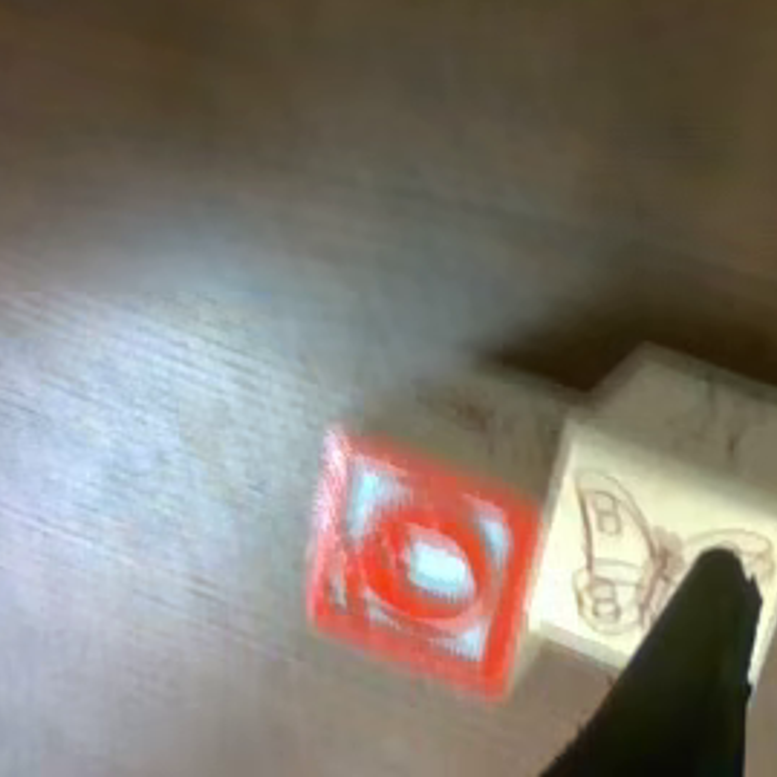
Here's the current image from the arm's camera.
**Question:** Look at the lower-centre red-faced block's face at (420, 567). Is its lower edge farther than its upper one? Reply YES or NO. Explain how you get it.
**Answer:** Normal (right, down, forward): x=-0.55, y=0.27, z=-0.79
Result: YES

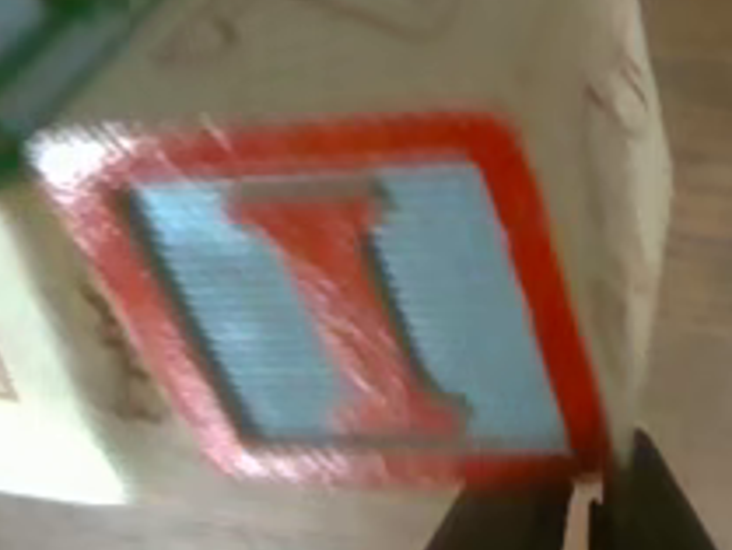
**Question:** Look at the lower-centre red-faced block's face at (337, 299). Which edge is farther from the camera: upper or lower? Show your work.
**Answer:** Normal (right, down, forward): x=-0.24, y=0.64, z=-0.73
Result: Lower

